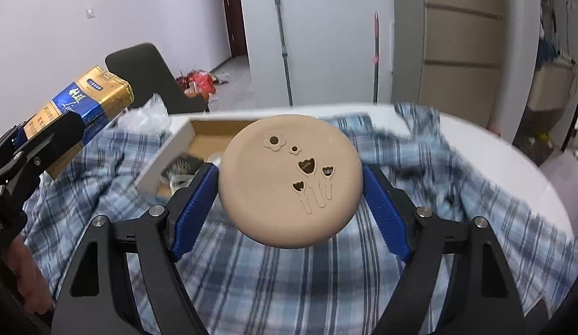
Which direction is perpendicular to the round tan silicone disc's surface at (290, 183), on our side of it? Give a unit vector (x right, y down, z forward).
(-0.01, -0.45, -0.89)
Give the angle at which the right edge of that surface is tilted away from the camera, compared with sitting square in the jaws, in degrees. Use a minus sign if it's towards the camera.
-1
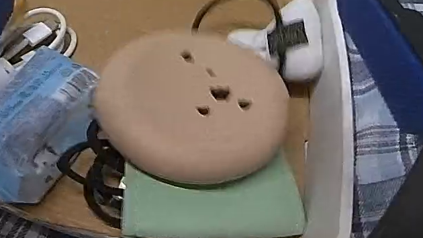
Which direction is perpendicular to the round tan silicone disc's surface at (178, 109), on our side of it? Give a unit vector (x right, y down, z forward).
(0.17, -0.54, -0.83)
